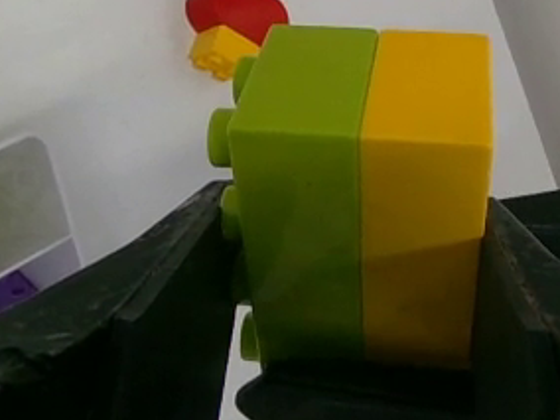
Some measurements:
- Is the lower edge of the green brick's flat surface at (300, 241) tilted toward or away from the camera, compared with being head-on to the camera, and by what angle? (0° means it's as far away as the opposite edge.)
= 44° away.
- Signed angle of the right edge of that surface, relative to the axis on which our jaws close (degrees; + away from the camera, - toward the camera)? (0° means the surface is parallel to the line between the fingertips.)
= -5
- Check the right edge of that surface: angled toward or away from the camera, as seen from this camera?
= Toward.
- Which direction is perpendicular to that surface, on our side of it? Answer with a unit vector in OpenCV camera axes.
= (-0.20, 0.65, -0.73)
